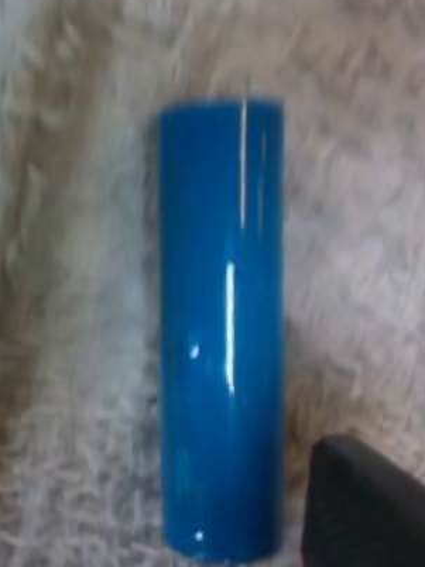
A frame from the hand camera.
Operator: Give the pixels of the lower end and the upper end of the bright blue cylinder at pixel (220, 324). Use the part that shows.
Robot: (221, 561) and (221, 100)
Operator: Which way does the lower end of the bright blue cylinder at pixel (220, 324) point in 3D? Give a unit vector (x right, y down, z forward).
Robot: x=-0.01, y=0.99, z=0.11
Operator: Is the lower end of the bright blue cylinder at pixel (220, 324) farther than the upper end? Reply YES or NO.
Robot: YES
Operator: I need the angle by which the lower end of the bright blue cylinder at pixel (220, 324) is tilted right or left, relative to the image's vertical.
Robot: 0 degrees.
